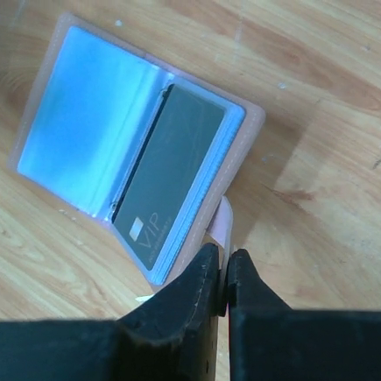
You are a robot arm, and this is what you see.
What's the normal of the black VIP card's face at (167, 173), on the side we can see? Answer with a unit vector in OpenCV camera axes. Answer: x=-0.75, y=-0.20, z=-0.63
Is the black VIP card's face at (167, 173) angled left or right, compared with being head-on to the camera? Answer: left
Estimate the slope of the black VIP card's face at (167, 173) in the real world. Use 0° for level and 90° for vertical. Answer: 32°
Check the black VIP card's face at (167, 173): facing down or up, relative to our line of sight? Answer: up
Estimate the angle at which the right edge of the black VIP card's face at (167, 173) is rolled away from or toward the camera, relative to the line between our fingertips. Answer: toward by 40°
